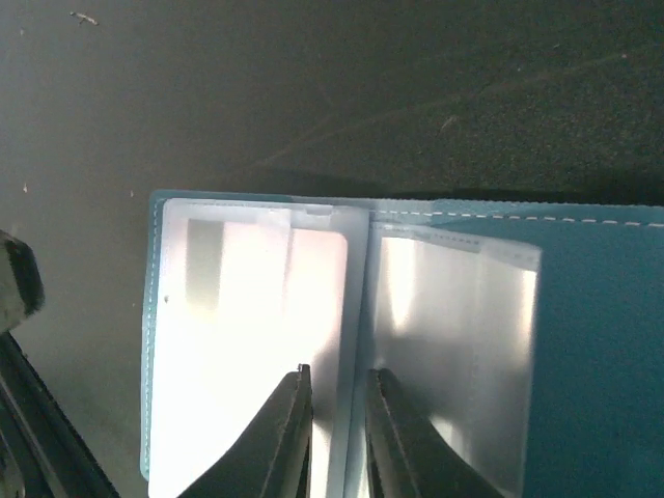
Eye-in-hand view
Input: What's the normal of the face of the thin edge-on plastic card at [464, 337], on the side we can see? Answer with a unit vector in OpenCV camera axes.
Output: x=-0.60, y=0.00, z=-0.80
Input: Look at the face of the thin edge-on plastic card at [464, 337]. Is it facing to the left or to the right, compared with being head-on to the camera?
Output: to the left
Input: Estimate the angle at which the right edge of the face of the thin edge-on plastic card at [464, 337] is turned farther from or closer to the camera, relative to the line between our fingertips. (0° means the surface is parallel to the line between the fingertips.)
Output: 36° closer to the camera
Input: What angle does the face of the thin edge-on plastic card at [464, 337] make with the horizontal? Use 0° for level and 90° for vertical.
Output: 1°
